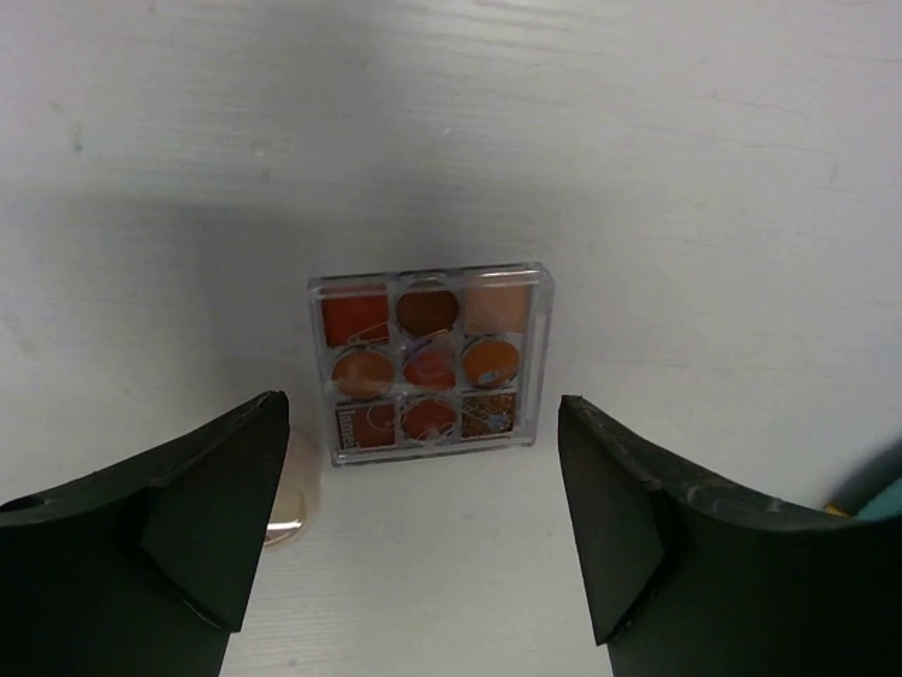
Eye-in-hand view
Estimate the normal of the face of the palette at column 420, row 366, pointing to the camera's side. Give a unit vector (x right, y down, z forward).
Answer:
(0.20, 0.52, -0.83)
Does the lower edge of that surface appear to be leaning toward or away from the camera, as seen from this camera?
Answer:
away
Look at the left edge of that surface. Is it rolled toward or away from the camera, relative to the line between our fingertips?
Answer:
toward
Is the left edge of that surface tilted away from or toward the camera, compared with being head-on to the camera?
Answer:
toward
